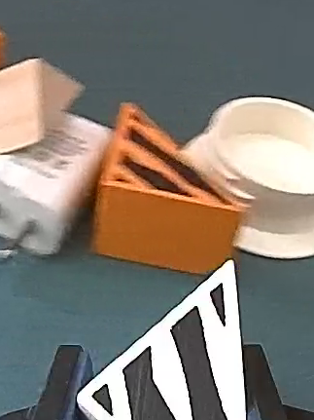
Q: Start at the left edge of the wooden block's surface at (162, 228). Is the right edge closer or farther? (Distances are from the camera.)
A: Closer.
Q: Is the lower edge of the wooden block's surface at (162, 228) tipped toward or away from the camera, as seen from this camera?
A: Away.
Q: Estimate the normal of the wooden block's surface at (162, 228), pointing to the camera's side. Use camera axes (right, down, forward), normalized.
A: (-0.12, 0.66, -0.74)
